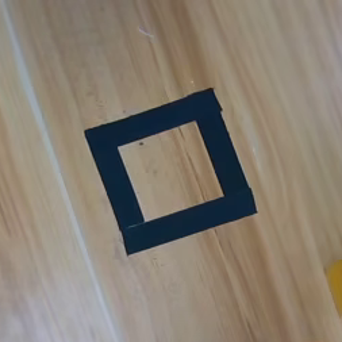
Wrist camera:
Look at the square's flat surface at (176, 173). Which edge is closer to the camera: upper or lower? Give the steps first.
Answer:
Normal (right, down, forward): x=0.05, y=-0.34, z=-0.94
Result: lower
